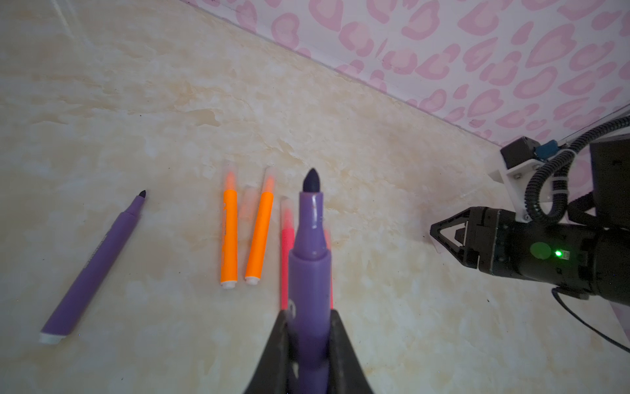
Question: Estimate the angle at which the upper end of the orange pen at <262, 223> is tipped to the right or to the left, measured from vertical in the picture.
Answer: 10 degrees right

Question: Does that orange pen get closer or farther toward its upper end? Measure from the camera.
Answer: farther

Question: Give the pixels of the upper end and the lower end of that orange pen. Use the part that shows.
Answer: <272, 167> and <251, 284>

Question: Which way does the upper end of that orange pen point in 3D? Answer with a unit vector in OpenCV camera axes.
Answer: (0.04, -0.84, 0.54)

